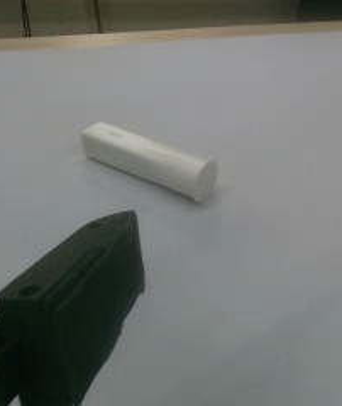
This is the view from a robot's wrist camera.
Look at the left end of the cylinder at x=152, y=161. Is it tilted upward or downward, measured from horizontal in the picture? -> up
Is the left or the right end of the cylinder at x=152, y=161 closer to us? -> right
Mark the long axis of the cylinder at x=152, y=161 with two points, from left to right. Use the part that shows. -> x=81, y=134 and x=216, y=187
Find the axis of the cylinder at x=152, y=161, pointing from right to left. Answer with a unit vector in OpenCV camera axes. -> [-0.79, -0.35, 0.51]
